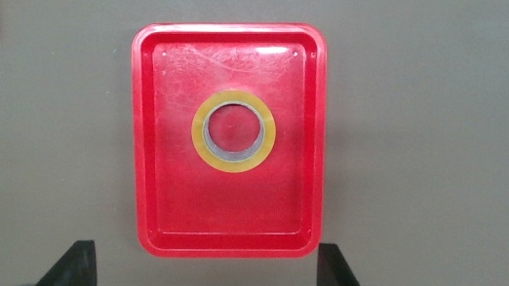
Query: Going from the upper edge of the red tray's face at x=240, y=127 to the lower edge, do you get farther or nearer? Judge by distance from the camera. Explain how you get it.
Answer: Normal (right, down, forward): [0.04, 0.20, -0.98]
Result: farther
